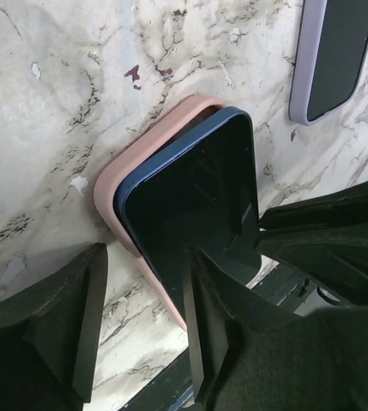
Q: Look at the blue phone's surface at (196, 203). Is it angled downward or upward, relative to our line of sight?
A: downward
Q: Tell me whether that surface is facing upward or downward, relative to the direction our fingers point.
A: upward
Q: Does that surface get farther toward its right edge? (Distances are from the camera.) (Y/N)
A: Y
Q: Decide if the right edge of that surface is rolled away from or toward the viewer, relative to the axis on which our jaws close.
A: away from the viewer
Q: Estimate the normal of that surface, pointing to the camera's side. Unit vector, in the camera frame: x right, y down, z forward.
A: [0.62, 0.46, -0.63]
